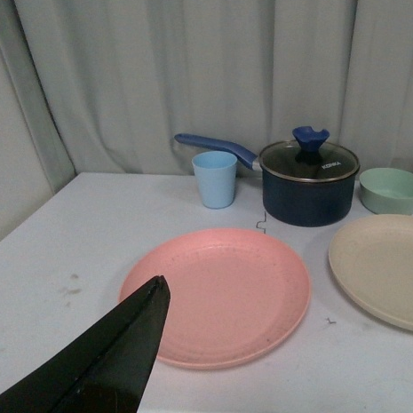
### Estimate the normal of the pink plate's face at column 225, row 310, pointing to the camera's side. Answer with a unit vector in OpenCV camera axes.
x=-0.07, y=-0.85, z=-0.51

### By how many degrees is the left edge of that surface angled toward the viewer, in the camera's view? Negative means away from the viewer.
-5

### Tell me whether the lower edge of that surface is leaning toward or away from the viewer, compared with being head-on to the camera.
Toward.

